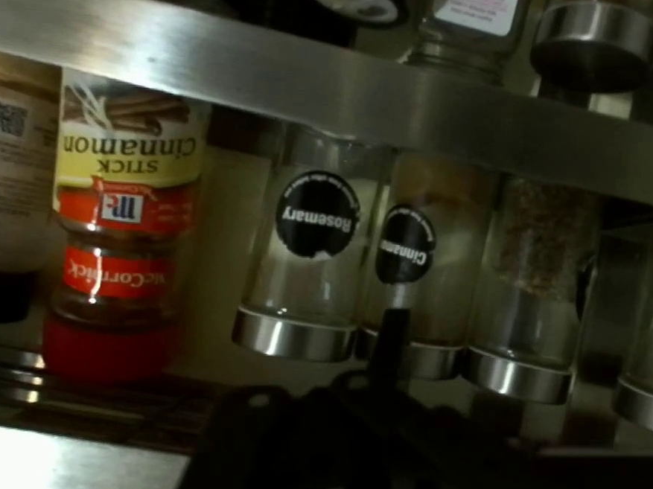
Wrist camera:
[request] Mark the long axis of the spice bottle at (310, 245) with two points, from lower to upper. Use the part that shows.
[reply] (292, 358) and (329, 131)
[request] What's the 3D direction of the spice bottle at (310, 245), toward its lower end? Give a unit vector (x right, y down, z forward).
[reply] (-0.16, 0.99, -0.02)
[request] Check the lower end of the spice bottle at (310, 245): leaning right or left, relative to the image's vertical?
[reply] Left.
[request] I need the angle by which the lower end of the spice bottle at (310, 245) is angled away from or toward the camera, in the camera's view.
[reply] Toward the camera by 1°.
